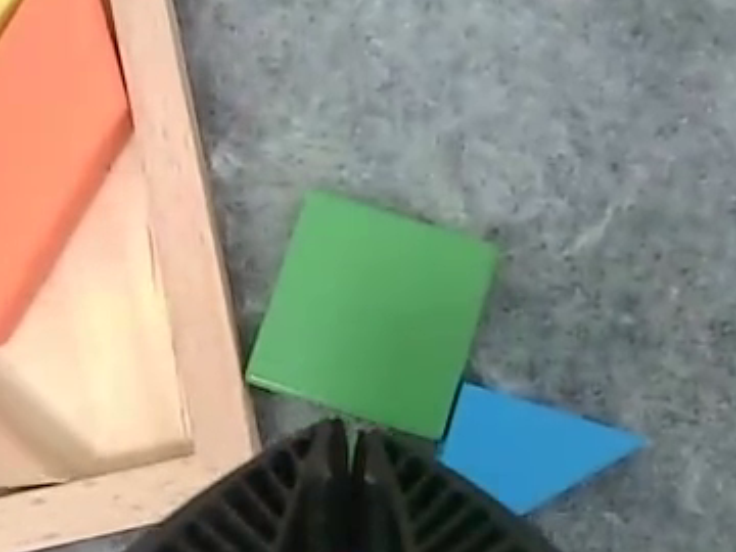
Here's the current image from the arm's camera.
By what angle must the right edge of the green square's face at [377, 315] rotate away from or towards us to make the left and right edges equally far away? 0°
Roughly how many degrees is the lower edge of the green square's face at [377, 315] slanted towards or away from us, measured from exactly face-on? Towards by 7°
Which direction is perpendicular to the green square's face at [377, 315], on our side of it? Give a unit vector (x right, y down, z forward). (-0.01, -0.17, -0.99)
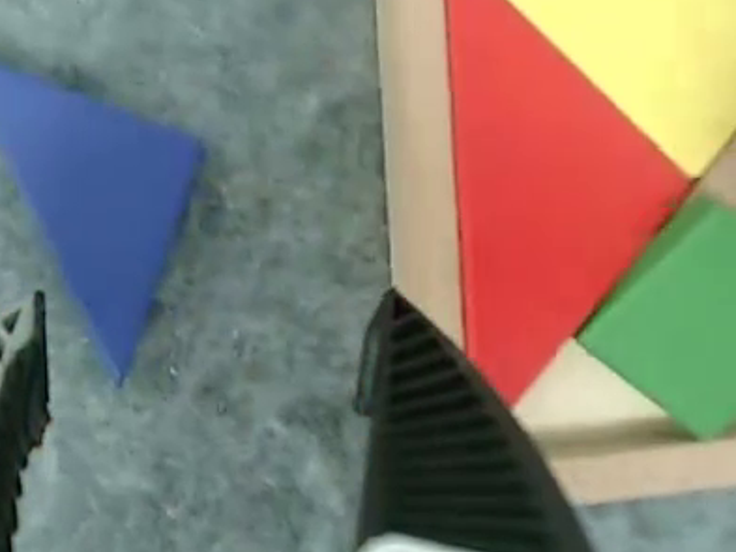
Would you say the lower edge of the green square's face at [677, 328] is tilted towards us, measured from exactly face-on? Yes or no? No
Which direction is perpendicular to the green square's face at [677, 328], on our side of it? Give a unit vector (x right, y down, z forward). (0.26, 0.28, -0.92)
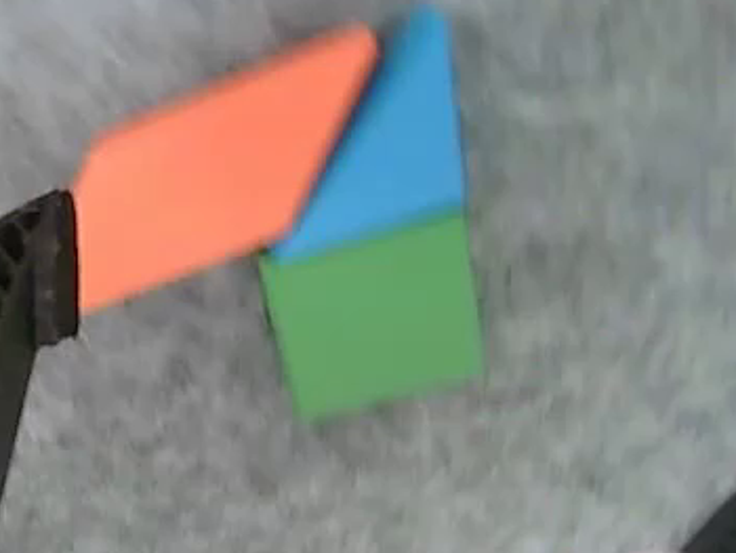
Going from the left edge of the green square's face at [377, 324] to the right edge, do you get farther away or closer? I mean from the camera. Farther away
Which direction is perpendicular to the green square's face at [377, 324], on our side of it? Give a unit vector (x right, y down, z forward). (0.30, 0.55, -0.78)
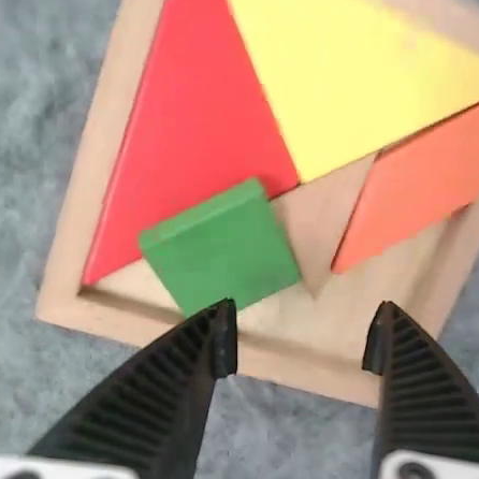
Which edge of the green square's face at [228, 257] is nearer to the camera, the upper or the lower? Upper
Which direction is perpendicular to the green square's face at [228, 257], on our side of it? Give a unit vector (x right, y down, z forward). (0.10, 0.45, -0.89)
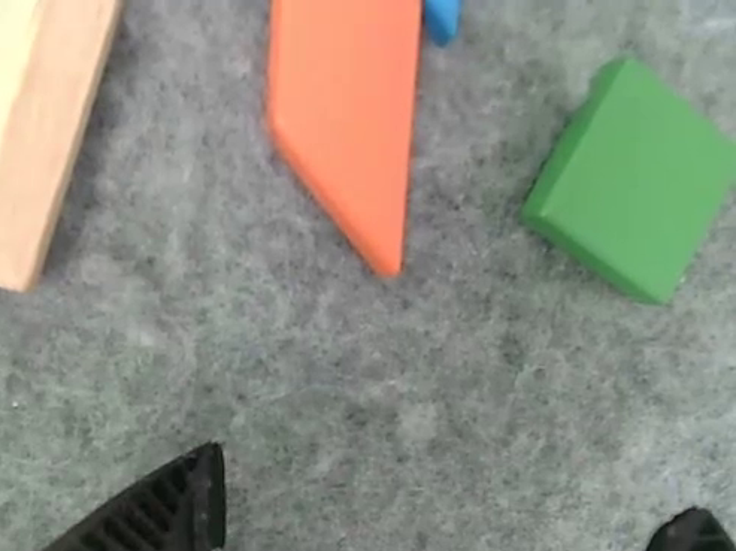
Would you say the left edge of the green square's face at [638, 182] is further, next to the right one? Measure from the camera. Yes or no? No
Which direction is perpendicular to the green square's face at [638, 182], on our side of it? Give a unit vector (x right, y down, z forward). (0.34, 0.02, -0.94)
